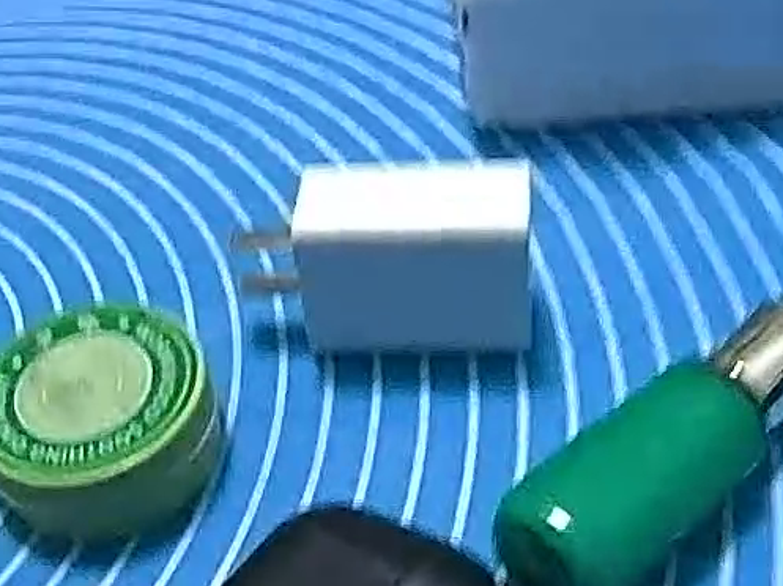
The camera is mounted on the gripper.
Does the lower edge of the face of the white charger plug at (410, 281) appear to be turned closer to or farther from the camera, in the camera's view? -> Farther.
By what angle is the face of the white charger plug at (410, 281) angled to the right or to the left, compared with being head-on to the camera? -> Left by 4 deg.
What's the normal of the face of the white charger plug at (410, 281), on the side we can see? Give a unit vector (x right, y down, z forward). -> [-0.07, 0.61, -0.79]
